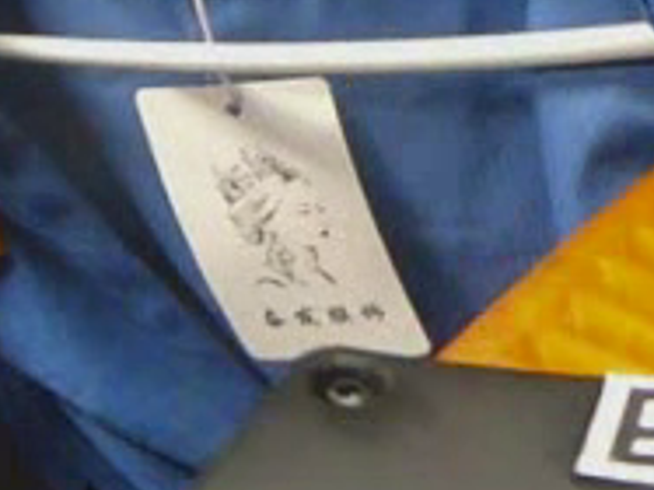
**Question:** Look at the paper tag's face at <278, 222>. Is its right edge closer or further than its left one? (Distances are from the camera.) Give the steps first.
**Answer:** Normal (right, down, forward): (-0.42, 0.22, -0.88)
Result: closer

